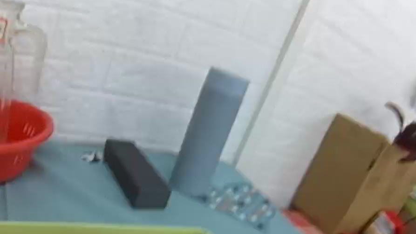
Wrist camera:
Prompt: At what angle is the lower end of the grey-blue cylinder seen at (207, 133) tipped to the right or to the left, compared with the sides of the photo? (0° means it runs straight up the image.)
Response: 20 degrees to the left.

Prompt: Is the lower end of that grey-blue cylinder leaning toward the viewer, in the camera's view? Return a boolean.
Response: False

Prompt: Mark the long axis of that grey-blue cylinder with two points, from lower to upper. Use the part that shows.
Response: (185, 194) and (230, 73)

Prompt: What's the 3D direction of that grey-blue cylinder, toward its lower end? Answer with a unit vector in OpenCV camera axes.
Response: (-0.33, 0.92, 0.21)

